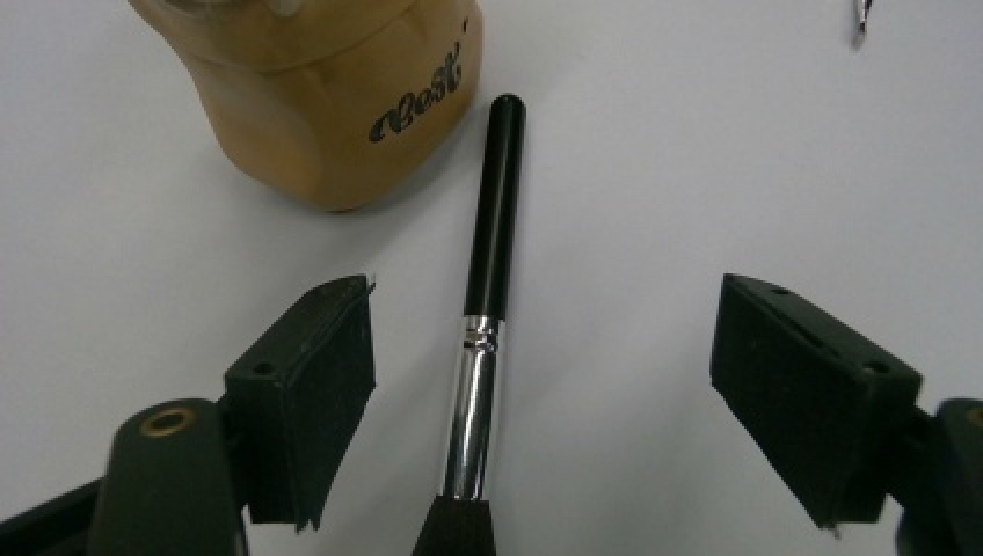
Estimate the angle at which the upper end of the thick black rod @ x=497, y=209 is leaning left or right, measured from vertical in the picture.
right by 7°
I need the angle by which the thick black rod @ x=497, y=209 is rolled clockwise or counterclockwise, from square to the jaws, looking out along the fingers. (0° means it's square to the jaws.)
clockwise by 8°
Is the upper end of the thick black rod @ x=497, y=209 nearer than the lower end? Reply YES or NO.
NO
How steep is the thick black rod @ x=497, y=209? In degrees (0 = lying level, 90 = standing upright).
1°
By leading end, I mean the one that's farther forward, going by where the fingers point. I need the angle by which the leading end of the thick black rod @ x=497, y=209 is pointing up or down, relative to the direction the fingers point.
up by 54°
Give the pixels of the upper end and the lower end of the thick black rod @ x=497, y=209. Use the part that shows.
x=510, y=95 and x=484, y=316
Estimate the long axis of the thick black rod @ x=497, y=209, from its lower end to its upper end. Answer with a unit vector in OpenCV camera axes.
(0.11, -0.94, 0.32)
